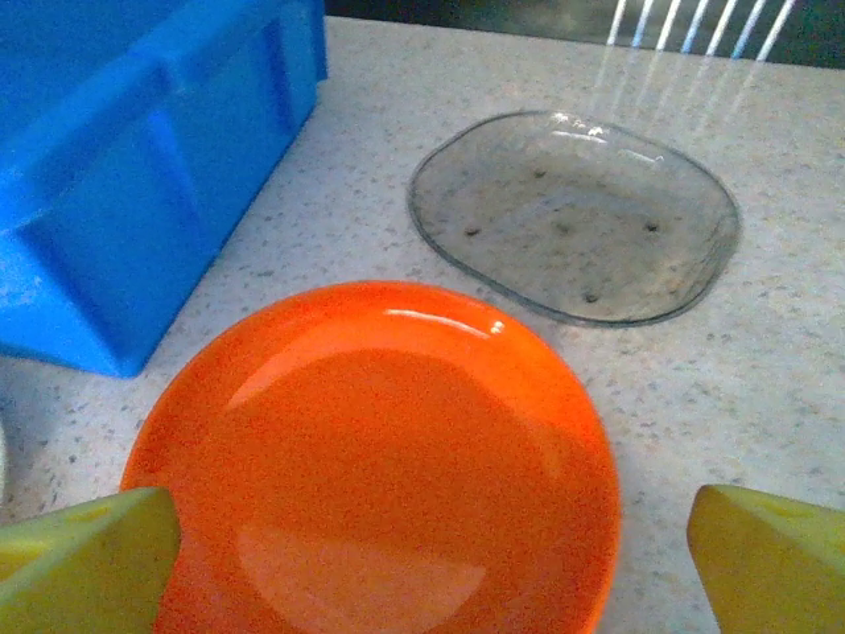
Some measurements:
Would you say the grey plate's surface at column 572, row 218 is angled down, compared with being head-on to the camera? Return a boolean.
False
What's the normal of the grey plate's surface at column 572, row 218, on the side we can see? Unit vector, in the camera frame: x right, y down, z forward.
x=0.02, y=-0.63, z=-0.77
